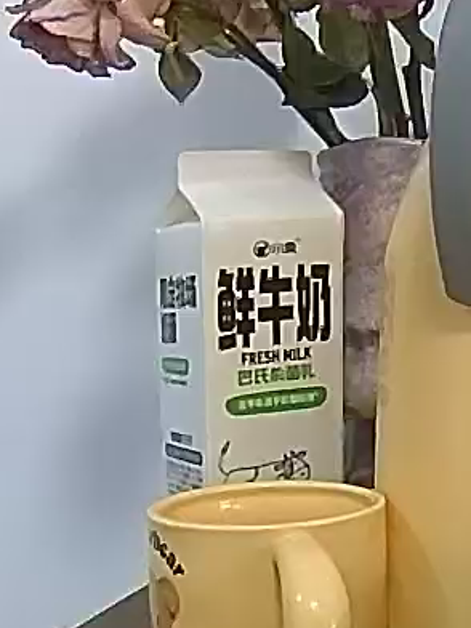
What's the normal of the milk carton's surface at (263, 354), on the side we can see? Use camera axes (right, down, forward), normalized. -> x=0.33, y=-0.01, z=-0.94
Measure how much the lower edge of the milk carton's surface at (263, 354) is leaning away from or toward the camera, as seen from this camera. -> 2° away from the camera
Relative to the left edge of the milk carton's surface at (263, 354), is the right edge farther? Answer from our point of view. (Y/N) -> Y
